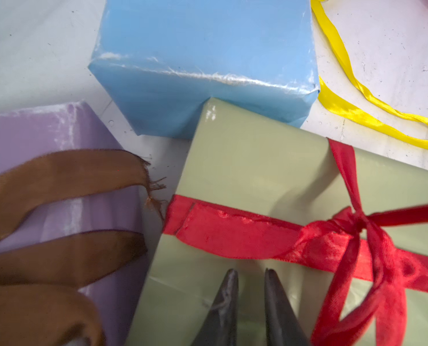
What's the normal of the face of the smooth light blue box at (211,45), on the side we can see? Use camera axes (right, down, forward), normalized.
[-0.04, -0.24, -0.97]

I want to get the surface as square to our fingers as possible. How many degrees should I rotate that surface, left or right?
turn it left by 12°

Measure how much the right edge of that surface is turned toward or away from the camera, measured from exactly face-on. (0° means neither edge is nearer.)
toward the camera by 1°

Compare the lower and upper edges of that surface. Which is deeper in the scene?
the upper edge

